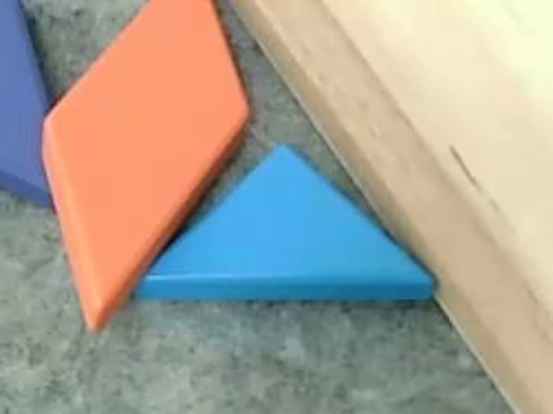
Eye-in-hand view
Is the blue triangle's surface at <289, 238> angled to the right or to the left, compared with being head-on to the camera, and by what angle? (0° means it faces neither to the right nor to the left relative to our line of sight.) 0°
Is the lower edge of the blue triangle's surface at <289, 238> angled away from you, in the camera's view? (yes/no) no
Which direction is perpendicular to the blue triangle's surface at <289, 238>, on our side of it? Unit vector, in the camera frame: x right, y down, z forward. x=-0.01, y=-0.51, z=-0.86
